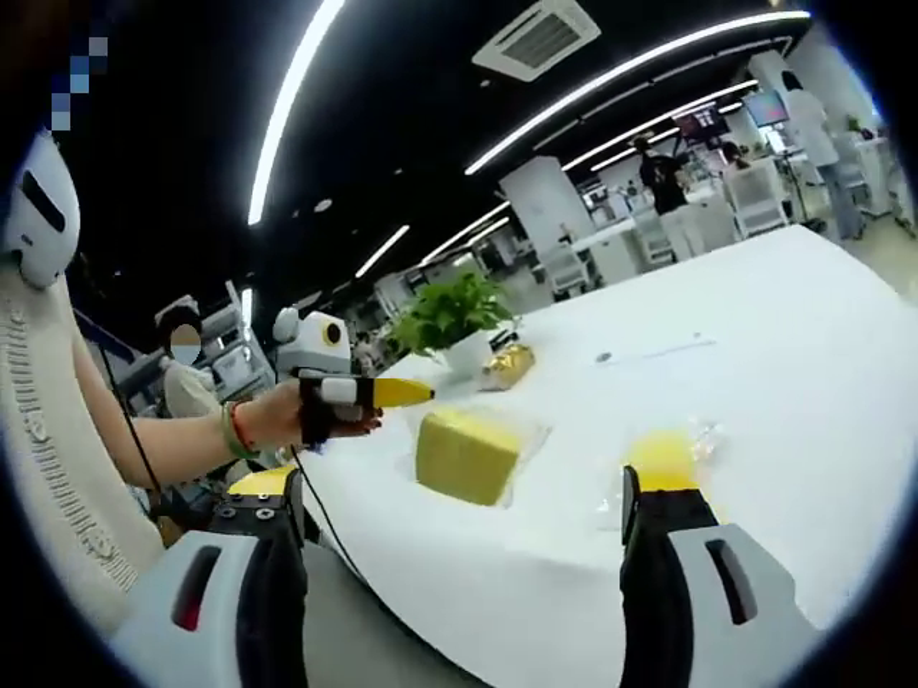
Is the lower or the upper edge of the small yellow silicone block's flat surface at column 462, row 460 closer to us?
the upper edge
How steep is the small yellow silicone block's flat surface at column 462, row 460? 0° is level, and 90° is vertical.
75 degrees
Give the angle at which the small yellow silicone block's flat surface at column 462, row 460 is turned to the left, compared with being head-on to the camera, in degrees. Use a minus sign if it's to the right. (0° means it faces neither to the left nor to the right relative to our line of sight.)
26
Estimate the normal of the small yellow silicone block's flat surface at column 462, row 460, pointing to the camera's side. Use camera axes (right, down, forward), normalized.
[-0.40, 0.11, -0.91]
